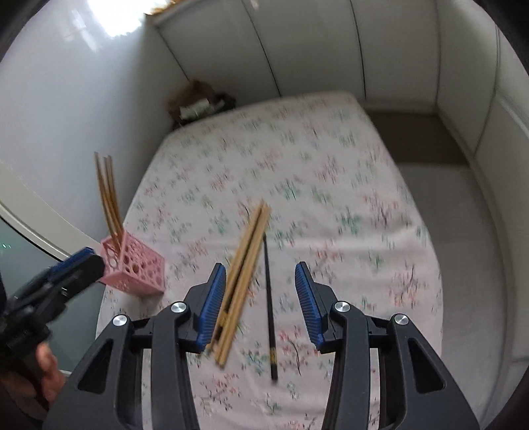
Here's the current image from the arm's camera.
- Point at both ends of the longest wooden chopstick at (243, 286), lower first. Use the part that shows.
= (218, 365) and (267, 205)
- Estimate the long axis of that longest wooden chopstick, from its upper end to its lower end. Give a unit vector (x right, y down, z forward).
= [-0.26, 0.84, -0.48]
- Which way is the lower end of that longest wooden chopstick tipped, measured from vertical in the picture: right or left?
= Left.
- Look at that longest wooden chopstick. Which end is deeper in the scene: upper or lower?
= Upper.
